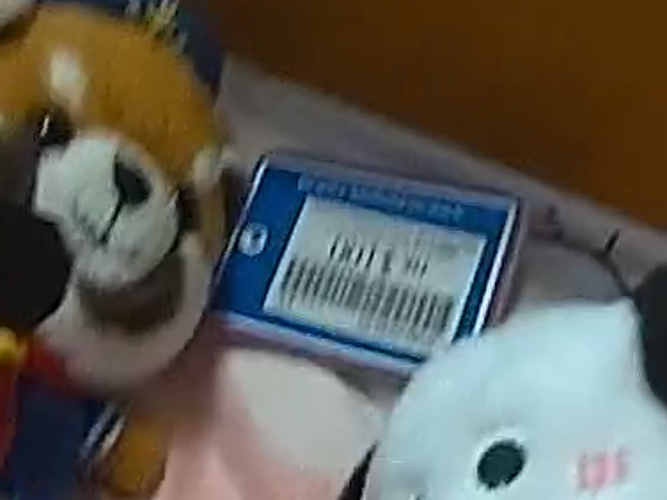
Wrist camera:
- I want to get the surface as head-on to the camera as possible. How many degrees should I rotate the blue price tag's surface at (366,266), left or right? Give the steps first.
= Normal (right, down, forward): [-0.20, -0.42, -0.89]
Result: turn it 11 deg right
